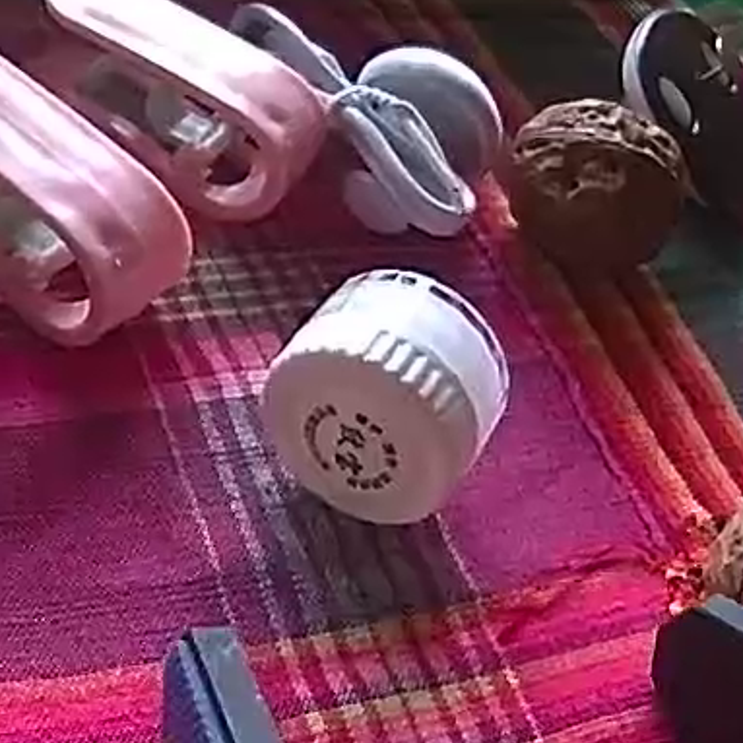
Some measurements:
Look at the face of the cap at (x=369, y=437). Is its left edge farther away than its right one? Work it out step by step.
Normal (right, down, forward): (-0.42, 0.57, -0.71)
Result: Yes.

